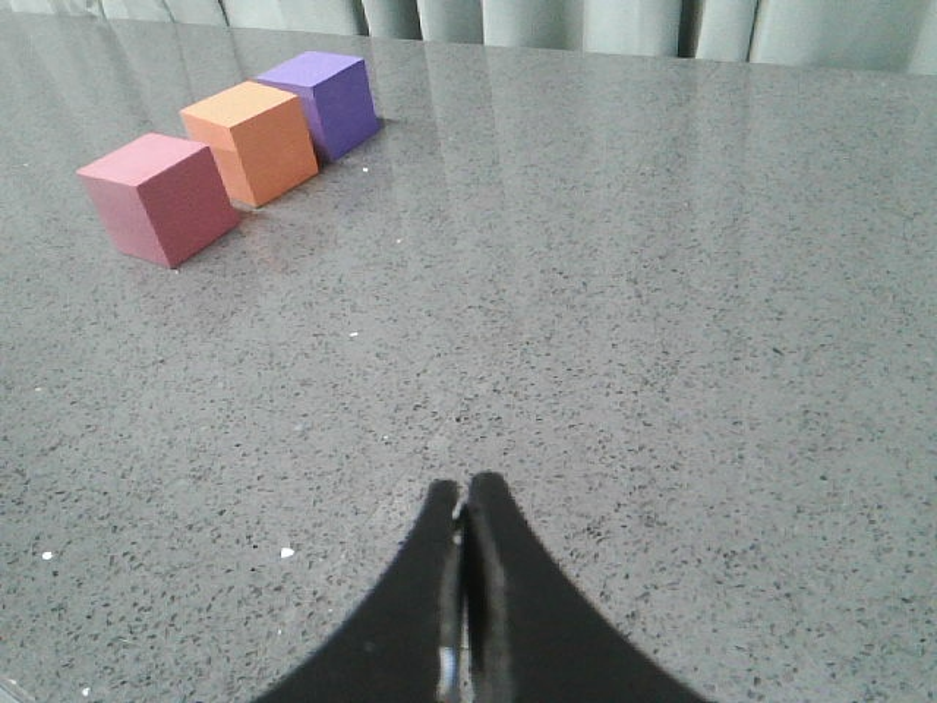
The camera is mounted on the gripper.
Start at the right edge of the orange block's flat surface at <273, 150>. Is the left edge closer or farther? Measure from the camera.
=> Closer
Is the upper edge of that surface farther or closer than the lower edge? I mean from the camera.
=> Closer
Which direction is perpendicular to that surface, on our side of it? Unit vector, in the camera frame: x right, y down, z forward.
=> x=0.75, y=0.36, z=-0.55
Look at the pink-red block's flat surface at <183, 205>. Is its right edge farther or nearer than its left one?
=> Farther
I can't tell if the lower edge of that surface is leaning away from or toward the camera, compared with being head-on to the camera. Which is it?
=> Away
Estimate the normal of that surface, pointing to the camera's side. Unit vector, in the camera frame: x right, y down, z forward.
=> x=0.84, y=0.25, z=-0.47
